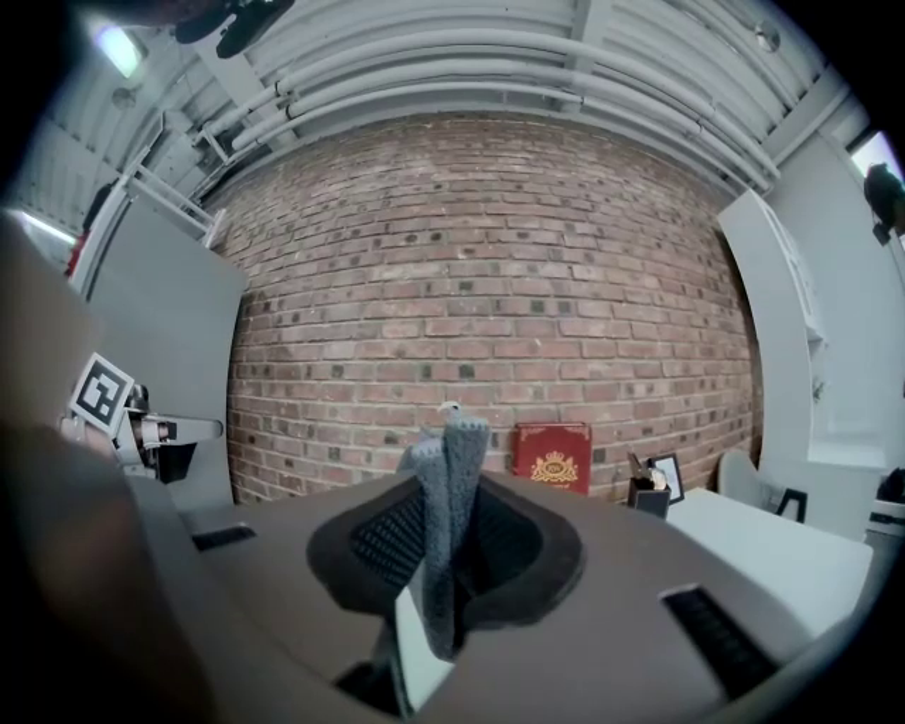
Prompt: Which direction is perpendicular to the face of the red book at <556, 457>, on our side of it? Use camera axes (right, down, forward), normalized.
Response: x=-0.30, y=-0.13, z=-0.95

